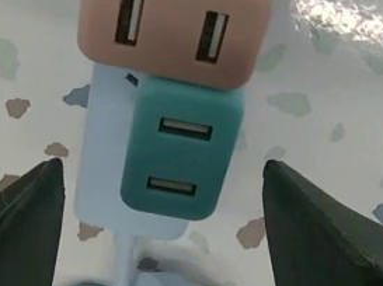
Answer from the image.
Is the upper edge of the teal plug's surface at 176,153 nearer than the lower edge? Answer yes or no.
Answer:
yes
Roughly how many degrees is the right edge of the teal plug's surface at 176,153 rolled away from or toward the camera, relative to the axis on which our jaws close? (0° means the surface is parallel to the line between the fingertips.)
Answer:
5° toward the camera
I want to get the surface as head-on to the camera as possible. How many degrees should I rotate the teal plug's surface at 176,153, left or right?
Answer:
turn it 6° right
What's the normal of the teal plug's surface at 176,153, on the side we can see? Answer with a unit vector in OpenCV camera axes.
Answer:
x=-0.06, y=0.59, z=-0.81
